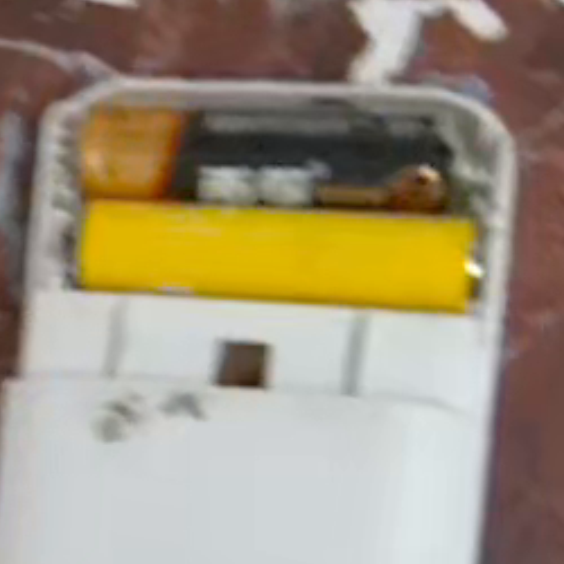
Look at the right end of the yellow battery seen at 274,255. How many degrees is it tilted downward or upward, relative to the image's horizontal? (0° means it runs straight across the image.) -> 4° downward
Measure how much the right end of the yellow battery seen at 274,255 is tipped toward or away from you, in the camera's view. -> 3° toward me
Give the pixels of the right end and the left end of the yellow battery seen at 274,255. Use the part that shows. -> 479,268 and 78,242
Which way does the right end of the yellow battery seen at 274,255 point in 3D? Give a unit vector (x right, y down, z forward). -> [1.00, 0.08, -0.04]
